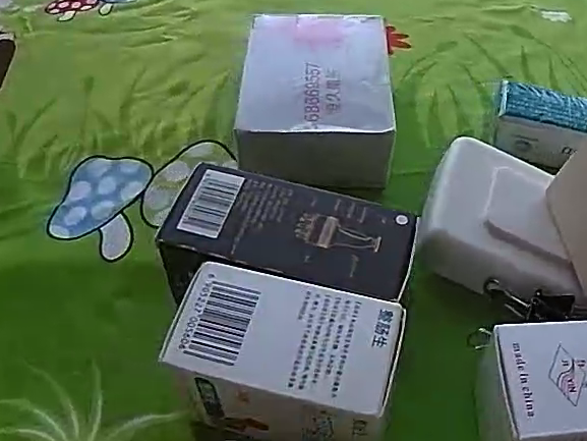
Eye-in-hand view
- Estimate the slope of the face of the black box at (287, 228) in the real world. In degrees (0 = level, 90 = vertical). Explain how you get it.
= Normal (right, down, forward): [-0.01, -0.61, -0.79]
Up: [-0.03, -0.63, -0.78]
Result: 2 deg
